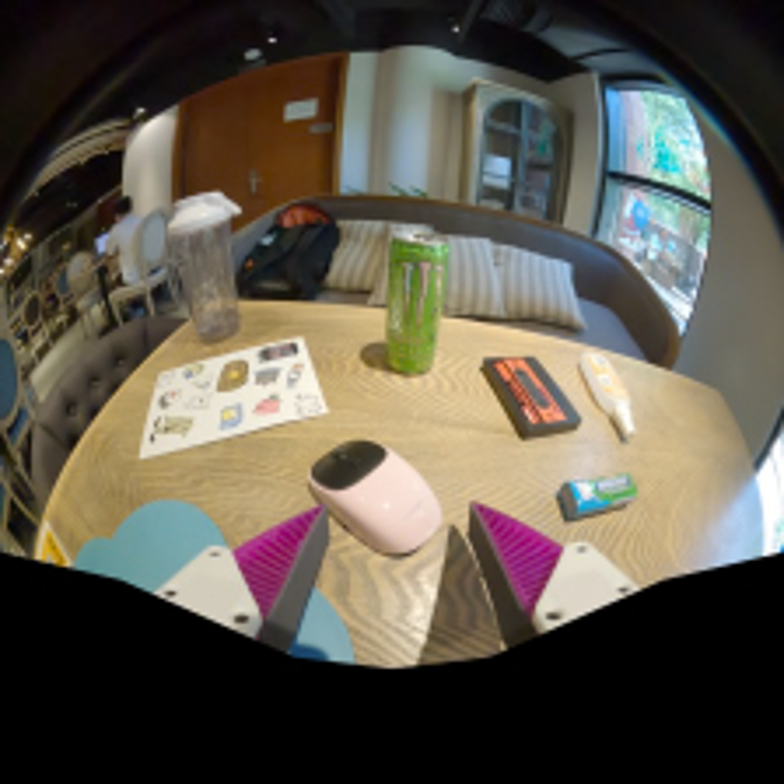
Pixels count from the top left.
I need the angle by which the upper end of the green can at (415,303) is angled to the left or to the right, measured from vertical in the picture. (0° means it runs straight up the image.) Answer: Right by 5°
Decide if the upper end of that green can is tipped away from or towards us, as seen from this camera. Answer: Towards
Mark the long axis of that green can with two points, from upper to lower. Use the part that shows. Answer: (421,234) and (408,373)
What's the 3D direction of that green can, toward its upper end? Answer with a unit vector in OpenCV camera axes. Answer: (0.05, -0.76, -0.65)
